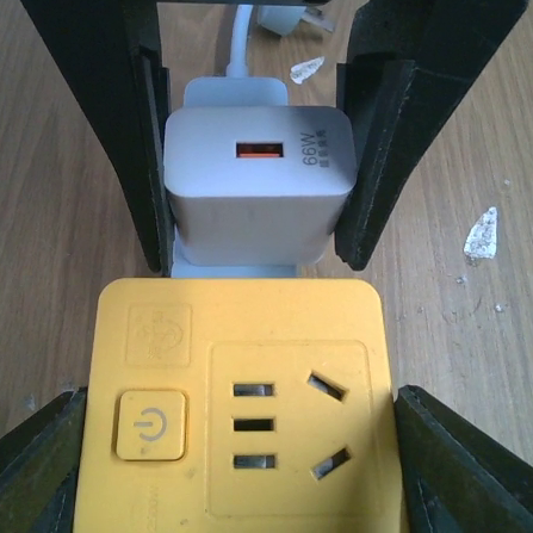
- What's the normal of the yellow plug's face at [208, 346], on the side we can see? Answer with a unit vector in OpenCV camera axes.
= (0.08, -0.39, -0.92)
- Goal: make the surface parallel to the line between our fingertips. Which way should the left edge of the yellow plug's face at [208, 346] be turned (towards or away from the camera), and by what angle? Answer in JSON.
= {"turn": "away", "degrees": 3}
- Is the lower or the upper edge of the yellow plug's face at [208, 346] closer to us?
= Lower
